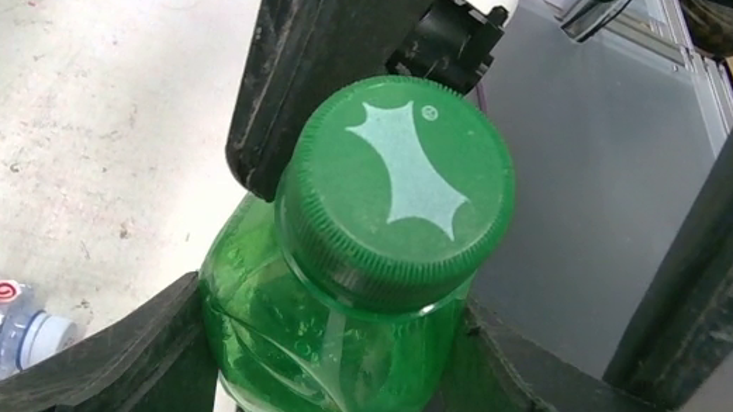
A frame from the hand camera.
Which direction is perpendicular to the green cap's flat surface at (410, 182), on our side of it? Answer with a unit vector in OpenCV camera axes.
[0.15, -0.35, -0.92]
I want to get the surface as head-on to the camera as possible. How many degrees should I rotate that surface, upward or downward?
turn it 23 degrees downward
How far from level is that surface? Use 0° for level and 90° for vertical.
20 degrees
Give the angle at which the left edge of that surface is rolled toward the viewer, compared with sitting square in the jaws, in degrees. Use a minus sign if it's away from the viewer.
8
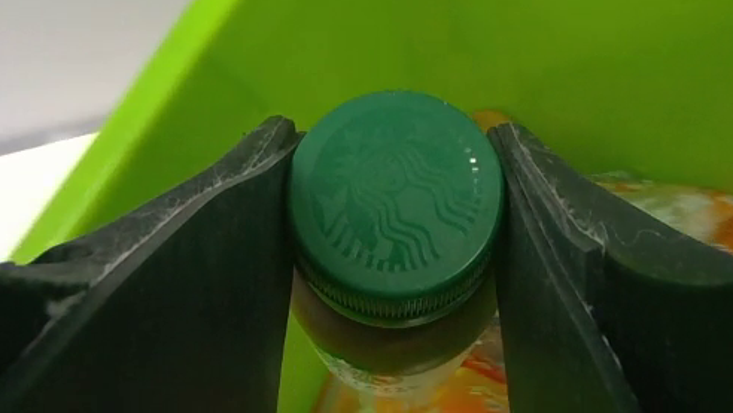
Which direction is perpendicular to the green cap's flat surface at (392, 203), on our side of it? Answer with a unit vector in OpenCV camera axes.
[-0.13, -0.38, -0.92]
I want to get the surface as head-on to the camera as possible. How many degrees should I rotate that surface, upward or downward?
turn it 23 degrees downward
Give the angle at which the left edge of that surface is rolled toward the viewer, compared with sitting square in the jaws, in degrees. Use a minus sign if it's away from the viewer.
-4
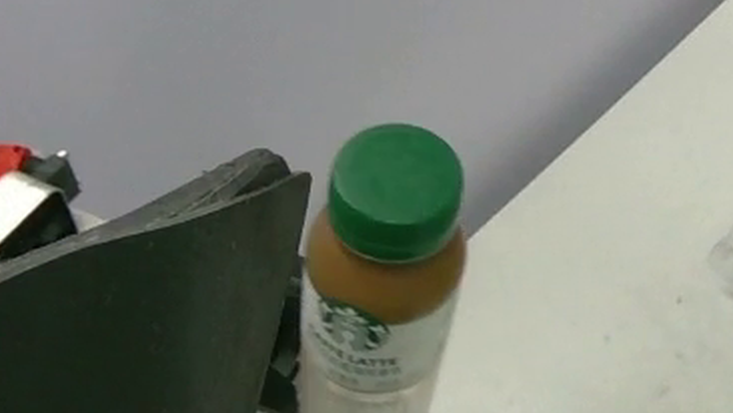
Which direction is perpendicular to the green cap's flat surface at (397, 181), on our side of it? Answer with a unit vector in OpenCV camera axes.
[0.06, -0.49, -0.87]
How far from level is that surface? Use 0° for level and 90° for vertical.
40 degrees
